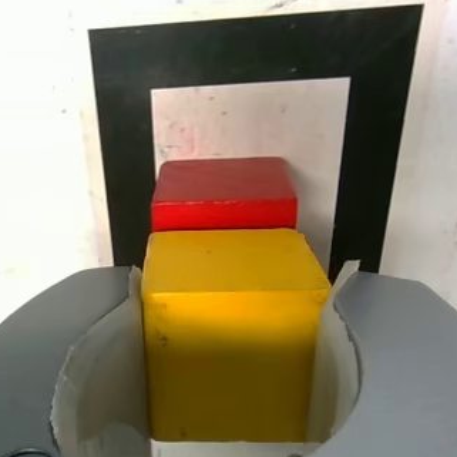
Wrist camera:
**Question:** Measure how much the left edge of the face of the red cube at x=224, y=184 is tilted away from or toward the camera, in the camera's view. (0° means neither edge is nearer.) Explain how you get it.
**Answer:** Normal (right, down, forward): (0.01, -0.94, -0.33)
Result: 1° toward

